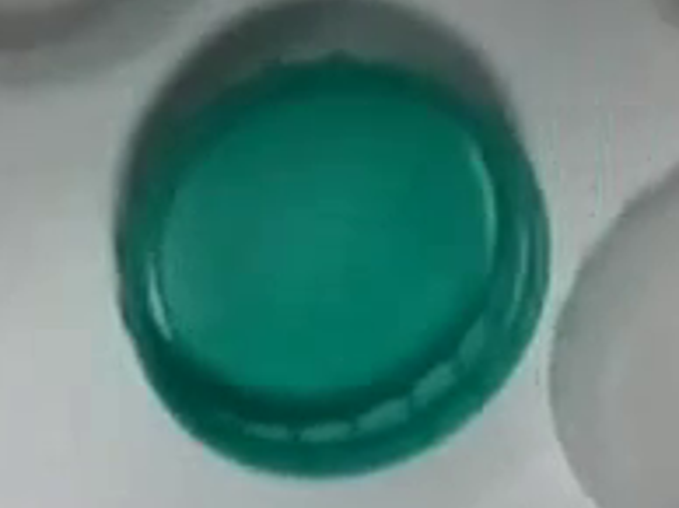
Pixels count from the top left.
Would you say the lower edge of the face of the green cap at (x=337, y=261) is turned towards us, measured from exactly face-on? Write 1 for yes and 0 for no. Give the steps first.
Normal (right, down, forward): x=0.22, y=0.29, z=-0.93
Result: 0

